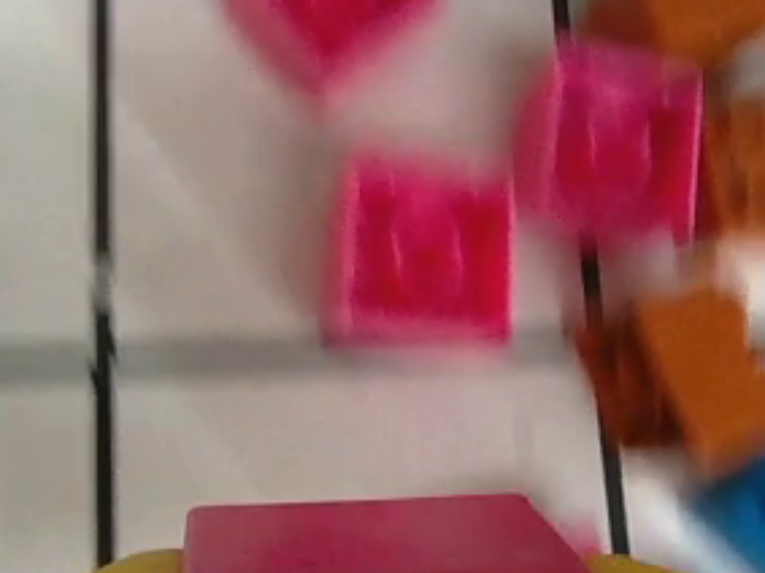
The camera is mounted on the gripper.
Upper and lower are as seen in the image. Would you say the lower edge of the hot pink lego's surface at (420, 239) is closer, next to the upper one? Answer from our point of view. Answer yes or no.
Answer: Yes
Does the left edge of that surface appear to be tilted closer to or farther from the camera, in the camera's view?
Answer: Closer
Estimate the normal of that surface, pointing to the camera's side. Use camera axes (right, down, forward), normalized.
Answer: (0.18, -0.19, -0.97)
